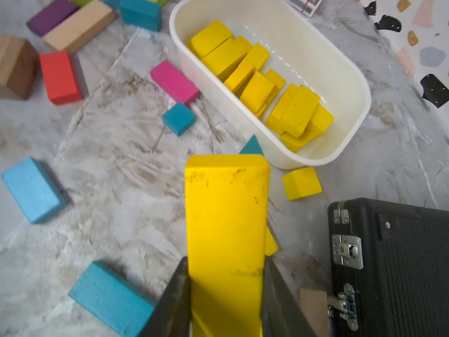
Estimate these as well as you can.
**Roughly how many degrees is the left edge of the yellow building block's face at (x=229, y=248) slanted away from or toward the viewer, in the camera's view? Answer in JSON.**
{"direction": "toward", "degrees": 2}

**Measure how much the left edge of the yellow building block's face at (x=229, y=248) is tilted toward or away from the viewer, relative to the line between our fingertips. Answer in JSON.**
{"direction": "toward", "degrees": 2}

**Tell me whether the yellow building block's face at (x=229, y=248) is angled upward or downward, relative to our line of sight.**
down

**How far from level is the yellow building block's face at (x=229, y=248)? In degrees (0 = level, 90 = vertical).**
32 deg

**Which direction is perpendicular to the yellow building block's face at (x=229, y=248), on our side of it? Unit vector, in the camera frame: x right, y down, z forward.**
x=0.01, y=0.27, z=-0.96

